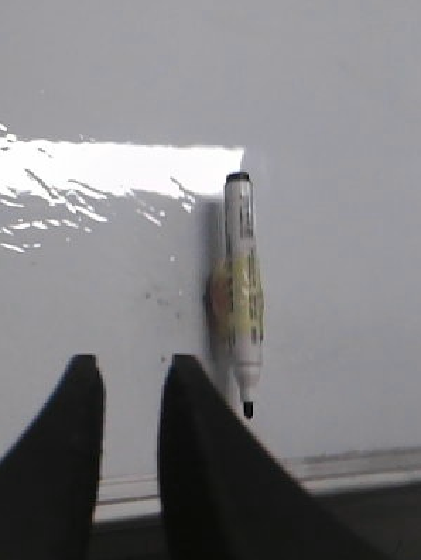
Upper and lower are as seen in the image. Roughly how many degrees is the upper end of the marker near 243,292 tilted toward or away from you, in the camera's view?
13 degrees away from me
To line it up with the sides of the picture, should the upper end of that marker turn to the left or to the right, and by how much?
Turn it 3 degrees to the right
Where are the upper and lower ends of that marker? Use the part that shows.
238,172 and 249,418
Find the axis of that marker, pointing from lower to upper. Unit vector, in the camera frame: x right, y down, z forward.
x=-0.02, y=-0.97, z=0.24
